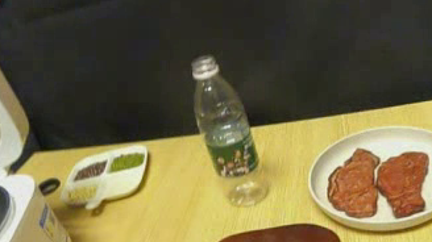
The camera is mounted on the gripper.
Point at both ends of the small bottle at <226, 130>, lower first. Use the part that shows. <249, 205> and <202, 56>
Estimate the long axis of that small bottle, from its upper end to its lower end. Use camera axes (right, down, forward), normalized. [0.26, 0.91, 0.32]
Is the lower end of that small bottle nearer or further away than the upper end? Further away
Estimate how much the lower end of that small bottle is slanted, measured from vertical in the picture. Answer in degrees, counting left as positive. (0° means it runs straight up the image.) -18
